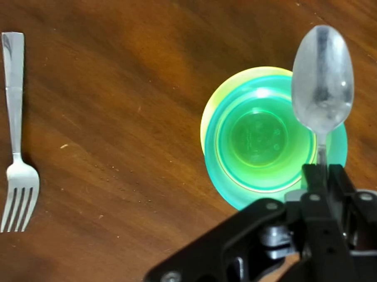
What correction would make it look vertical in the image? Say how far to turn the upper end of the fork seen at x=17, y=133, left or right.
Turn it 4° right
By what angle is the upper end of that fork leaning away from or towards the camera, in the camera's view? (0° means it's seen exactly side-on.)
0°
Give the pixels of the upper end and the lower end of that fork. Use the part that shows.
x=10, y=31 and x=24, y=231
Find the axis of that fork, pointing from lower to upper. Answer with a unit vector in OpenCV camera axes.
(-0.02, -1.00, -0.03)
